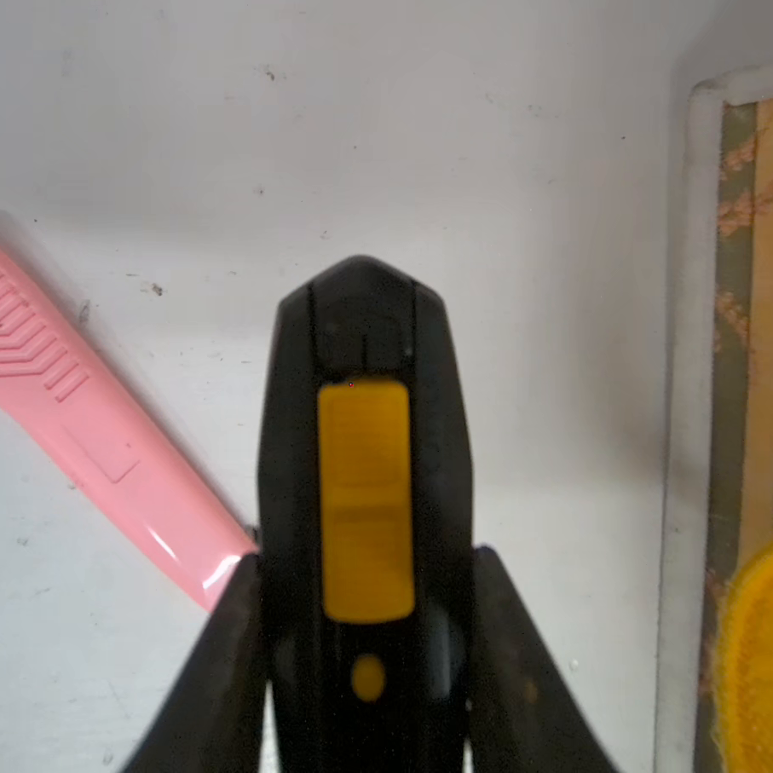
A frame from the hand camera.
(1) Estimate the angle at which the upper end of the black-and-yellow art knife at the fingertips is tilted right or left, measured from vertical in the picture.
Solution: Left by 2°.
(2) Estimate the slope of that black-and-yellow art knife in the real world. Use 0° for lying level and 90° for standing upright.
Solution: 5°.
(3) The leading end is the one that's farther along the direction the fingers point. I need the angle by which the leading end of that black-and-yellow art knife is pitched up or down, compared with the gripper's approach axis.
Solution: Up by 52°.
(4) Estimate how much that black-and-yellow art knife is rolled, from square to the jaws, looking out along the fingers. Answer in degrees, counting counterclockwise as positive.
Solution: 2
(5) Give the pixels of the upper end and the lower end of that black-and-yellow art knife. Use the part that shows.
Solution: (358, 259) and (374, 771)
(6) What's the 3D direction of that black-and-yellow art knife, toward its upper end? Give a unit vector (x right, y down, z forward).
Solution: x=-0.04, y=-1.00, z=-0.03
